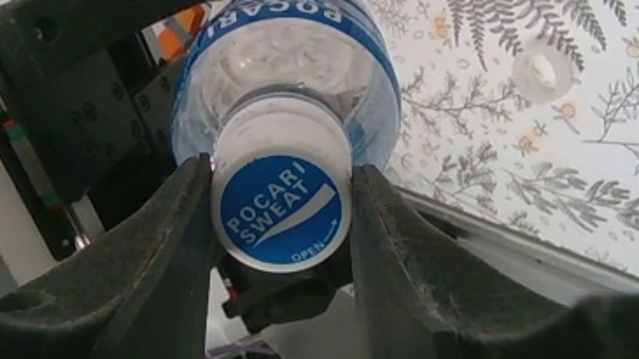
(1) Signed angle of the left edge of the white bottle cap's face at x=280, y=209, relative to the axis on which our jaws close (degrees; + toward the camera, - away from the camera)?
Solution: 0
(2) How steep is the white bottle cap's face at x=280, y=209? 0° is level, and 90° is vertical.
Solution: 58°
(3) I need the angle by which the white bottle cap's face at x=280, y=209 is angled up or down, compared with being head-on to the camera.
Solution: 31° down
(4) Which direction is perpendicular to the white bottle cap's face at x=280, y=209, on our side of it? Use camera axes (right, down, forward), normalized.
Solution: (0.03, 0.48, -0.88)
